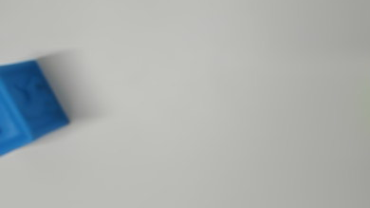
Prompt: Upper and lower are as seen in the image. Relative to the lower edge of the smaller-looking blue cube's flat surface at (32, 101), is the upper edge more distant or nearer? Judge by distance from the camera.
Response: more distant

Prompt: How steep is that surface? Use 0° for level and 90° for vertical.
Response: 89 degrees

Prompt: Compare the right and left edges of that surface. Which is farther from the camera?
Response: the right edge

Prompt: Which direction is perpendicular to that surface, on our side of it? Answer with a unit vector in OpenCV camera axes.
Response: x=0.87, y=-0.41, z=-0.29

